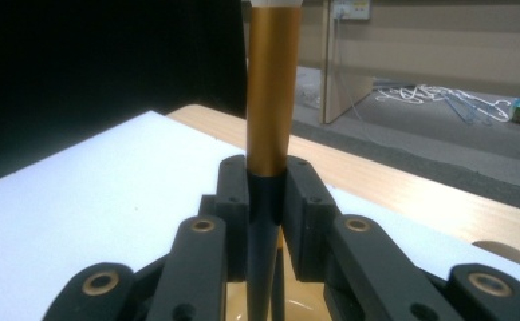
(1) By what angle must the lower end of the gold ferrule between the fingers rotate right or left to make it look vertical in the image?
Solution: Turn it 3° right
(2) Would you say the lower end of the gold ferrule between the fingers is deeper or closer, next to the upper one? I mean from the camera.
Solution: Deeper
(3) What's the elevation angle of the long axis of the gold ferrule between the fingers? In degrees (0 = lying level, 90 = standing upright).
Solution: 78°
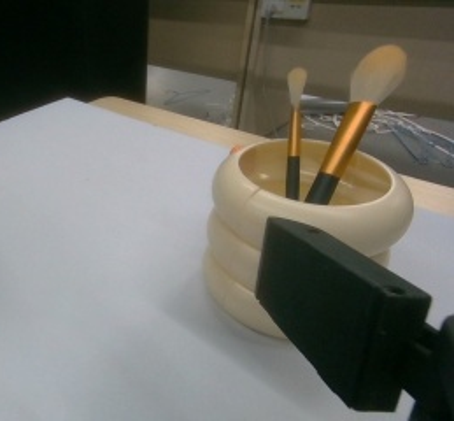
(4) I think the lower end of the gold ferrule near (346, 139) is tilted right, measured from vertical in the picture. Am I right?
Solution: No
